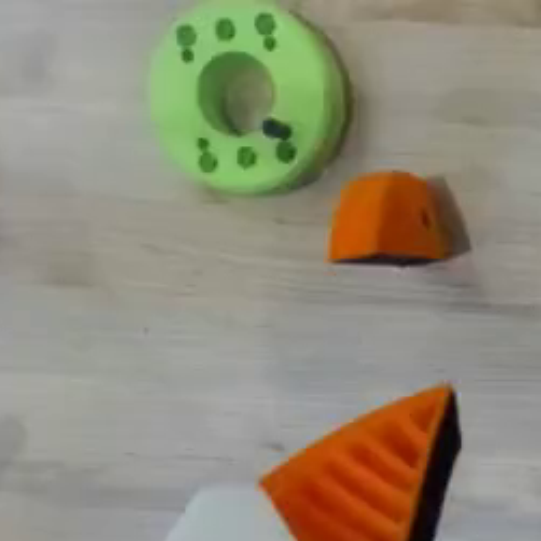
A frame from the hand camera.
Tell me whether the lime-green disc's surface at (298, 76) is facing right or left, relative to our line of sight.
left
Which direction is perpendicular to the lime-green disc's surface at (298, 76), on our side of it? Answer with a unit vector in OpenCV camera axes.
x=-0.48, y=0.01, z=-0.88
